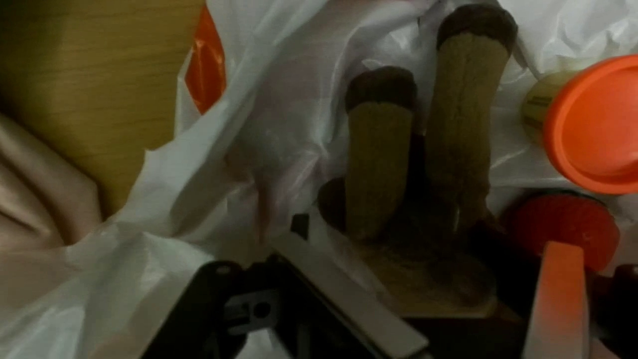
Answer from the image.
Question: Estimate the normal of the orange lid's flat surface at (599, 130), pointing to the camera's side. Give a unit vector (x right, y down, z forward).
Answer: (-0.21, 0.47, -0.86)

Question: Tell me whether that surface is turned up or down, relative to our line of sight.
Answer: Down.

